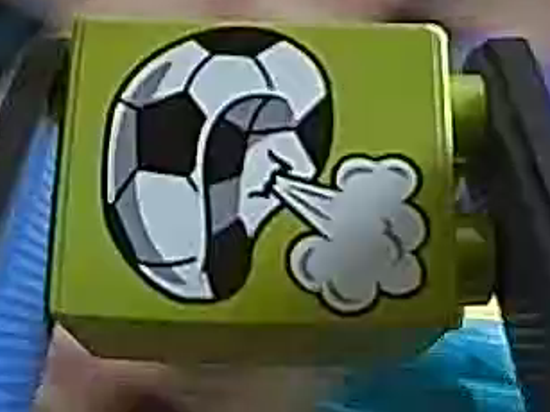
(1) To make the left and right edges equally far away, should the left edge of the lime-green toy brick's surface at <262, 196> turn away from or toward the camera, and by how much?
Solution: 0 degrees.
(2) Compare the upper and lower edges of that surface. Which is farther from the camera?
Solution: The upper edge.
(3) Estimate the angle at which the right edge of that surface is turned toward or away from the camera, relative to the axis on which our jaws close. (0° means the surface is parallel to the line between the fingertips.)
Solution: 0 degrees.
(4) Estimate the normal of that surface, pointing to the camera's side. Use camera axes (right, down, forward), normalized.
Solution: (0.00, -0.26, -0.97)
